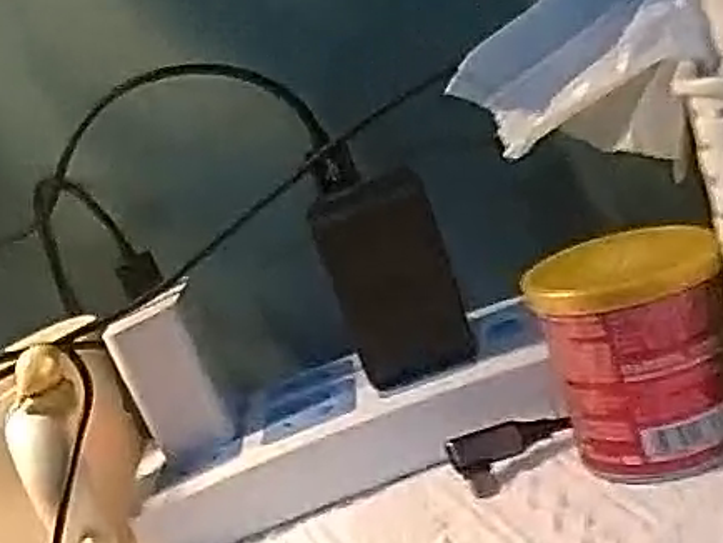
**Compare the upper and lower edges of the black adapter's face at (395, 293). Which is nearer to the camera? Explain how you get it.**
Normal (right, down, forward): (-0.06, 0.21, -0.98)
Result: The upper edge.

